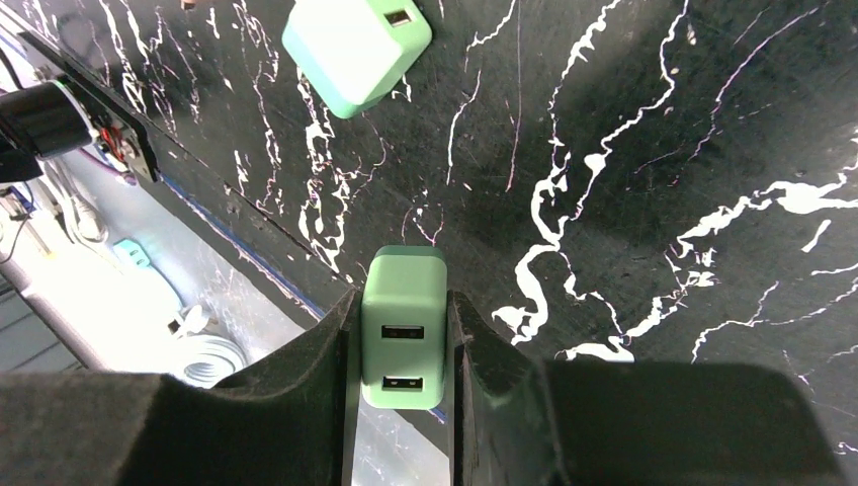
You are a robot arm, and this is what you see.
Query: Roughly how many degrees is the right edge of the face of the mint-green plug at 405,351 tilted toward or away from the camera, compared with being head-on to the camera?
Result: toward by 8 degrees
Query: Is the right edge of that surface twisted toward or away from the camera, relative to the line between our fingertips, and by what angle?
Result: toward by 5 degrees
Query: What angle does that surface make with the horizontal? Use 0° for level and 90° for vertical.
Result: 41 degrees
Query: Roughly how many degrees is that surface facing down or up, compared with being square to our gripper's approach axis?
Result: up by 36 degrees
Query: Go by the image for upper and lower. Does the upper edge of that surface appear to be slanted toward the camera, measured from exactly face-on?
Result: yes
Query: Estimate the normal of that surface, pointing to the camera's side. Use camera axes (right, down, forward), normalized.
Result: [-0.08, 0.23, -0.97]
